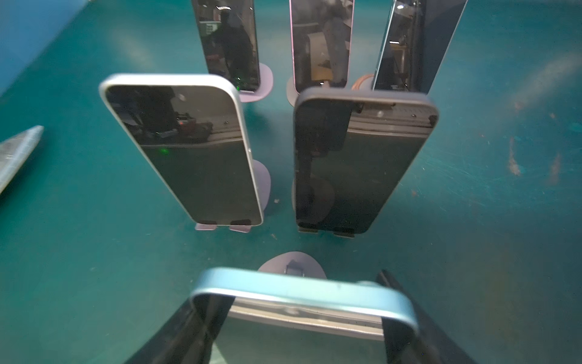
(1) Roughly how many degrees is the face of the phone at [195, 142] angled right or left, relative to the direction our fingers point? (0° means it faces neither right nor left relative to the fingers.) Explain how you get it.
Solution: Normal (right, down, forward): [-0.02, 0.80, -0.60]
Fingers: [0.00, -0.51, 0.86]
Result: Left by 2°.
